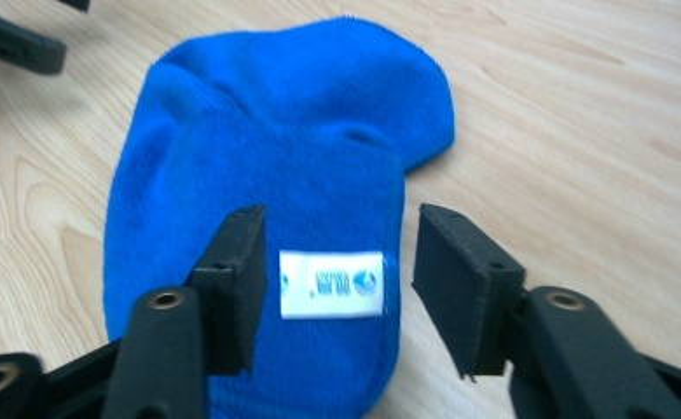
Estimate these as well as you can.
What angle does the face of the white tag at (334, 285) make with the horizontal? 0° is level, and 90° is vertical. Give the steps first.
Normal (right, down, forward): x=0.15, y=-0.29, z=-0.94
Up: x=-0.04, y=-0.57, z=-0.82
Result: 21 degrees
